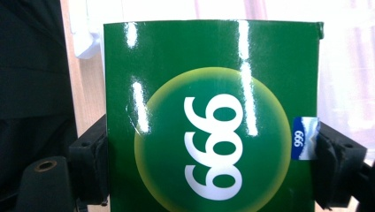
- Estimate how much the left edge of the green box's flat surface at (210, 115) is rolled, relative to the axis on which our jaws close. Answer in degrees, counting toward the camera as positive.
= 0
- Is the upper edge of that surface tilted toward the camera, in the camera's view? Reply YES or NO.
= YES
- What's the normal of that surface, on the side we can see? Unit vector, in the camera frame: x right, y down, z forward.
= (0.00, 0.09, -1.00)
